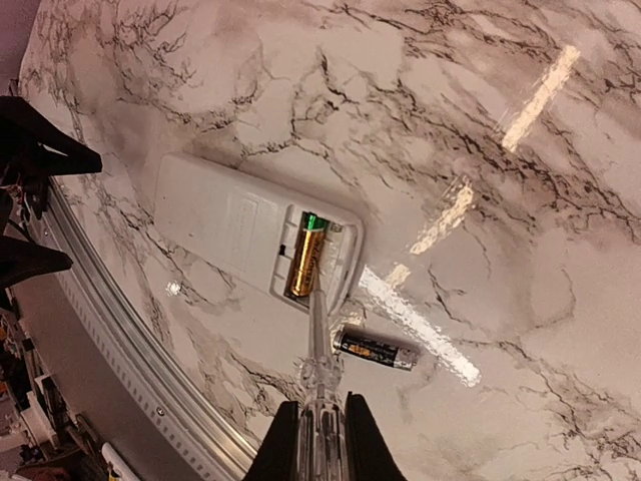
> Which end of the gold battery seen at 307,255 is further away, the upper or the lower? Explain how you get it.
Ends: upper 317,214; lower 297,296
Axis, lower to upper (right, down, forward): [0.23, -0.90, -0.36]
Result: Lower.
